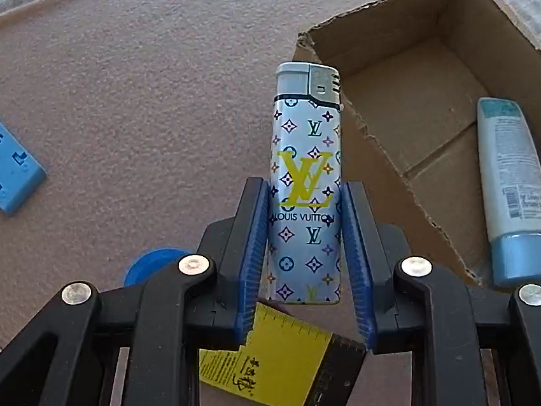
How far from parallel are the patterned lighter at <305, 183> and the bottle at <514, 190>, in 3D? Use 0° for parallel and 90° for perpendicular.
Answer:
14 degrees
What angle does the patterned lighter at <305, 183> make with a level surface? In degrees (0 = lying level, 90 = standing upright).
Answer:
6 degrees
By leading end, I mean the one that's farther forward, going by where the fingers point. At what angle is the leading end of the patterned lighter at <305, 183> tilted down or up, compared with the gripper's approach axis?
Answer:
up by 46 degrees
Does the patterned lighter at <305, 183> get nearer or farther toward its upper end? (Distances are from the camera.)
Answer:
farther
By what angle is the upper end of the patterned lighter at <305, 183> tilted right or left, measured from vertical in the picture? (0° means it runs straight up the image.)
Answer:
right by 1 degree
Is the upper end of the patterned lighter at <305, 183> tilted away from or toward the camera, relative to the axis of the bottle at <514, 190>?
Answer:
toward
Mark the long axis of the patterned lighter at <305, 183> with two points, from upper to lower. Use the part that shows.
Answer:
<308, 62> and <302, 303>
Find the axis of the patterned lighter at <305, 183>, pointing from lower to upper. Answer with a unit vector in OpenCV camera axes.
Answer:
x=0.06, y=-0.98, z=0.21
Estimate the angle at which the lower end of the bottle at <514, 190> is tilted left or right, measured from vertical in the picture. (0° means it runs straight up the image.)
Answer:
right by 8 degrees
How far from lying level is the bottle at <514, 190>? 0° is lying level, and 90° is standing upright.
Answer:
4 degrees
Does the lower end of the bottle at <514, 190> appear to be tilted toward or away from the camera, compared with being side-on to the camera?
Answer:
toward
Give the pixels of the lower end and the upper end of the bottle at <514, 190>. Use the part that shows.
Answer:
<523, 286> and <496, 94>
